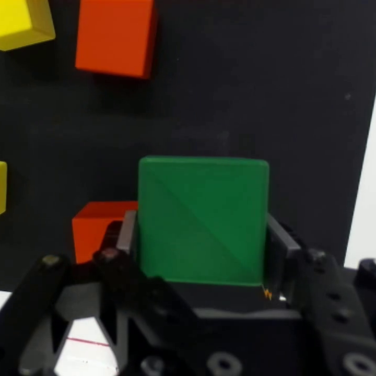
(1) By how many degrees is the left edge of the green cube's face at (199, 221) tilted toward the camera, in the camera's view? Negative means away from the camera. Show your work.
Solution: Normal (right, down, forward): [-0.01, 0.10, -0.99]
Result: 1
